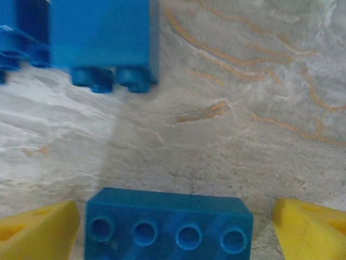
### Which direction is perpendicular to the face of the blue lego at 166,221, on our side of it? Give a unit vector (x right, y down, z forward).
[-0.04, 0.02, -1.00]

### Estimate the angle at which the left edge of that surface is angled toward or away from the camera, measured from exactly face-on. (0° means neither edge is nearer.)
4° away from the camera

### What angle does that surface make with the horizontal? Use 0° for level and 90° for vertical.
0°

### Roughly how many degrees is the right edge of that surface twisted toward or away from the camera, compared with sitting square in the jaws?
2° toward the camera

